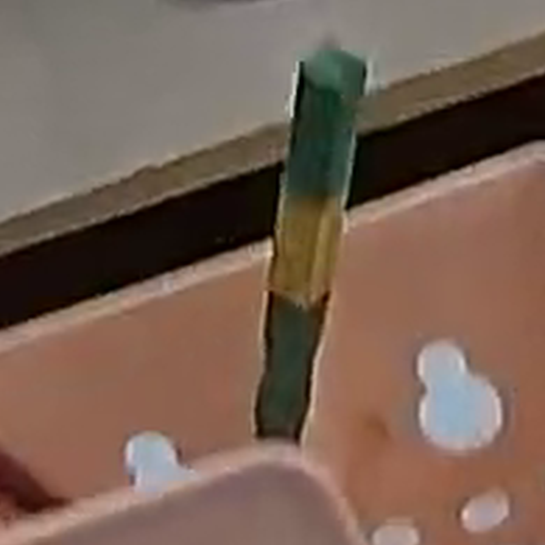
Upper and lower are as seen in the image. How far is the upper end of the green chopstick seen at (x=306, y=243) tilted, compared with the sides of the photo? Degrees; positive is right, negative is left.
9
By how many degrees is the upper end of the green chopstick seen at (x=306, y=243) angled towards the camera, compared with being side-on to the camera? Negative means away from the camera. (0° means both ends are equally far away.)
43
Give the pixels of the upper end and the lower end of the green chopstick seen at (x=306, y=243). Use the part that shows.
(x=336, y=46) and (x=277, y=440)
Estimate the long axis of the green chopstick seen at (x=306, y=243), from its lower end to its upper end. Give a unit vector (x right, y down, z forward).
(0.10, -0.72, -0.69)
